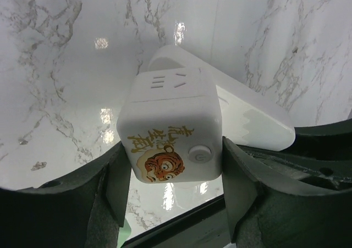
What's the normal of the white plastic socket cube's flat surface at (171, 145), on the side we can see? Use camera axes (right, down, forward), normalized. (-0.02, 0.62, -0.79)
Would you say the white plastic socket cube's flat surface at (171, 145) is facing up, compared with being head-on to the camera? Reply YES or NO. NO
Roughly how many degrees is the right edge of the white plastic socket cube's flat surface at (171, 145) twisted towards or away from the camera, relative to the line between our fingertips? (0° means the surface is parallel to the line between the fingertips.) Towards by 1°.
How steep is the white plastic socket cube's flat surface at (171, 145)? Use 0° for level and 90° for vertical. 35°.
